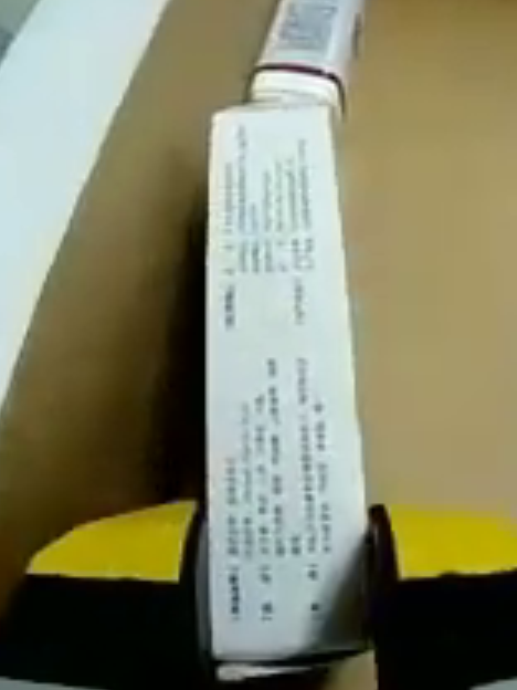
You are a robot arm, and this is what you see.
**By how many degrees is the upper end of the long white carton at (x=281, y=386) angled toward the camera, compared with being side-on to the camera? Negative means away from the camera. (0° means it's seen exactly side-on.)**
-23

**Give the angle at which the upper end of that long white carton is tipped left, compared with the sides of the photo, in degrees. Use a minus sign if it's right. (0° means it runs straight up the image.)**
1

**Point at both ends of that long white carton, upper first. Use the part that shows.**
(x=278, y=106) and (x=285, y=662)

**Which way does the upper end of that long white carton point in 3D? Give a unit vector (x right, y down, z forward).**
(0.00, -0.92, 0.39)

